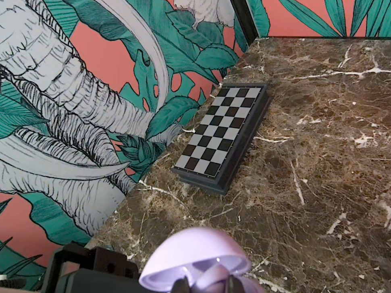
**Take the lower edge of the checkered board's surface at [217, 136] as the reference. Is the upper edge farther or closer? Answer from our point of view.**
farther

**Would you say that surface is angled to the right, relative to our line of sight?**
nope

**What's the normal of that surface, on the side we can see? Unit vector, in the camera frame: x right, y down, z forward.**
x=-0.47, y=-0.60, z=-0.64

